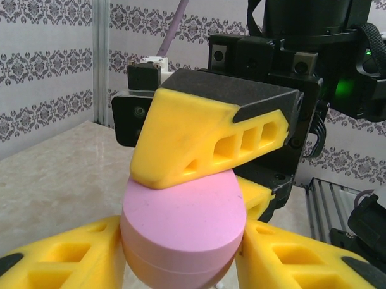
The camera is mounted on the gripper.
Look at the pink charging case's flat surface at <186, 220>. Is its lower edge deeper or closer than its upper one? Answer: closer
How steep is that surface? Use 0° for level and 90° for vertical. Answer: 6 deg
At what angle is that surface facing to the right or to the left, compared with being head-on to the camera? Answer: right by 7 deg
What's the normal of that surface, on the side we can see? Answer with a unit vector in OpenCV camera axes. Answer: (0.11, -0.84, -0.53)
